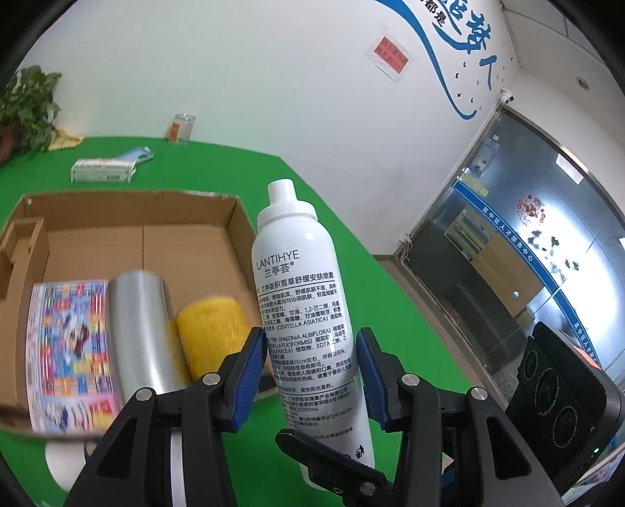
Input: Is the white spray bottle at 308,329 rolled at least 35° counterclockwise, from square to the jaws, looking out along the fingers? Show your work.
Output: Ends: upper 276,180; lower 344,475
Axis, lower to upper (right, down, forward): x=-0.22, y=-0.96, z=0.17
Fingers: x=-0.01, y=-0.20, z=0.98
Result: no
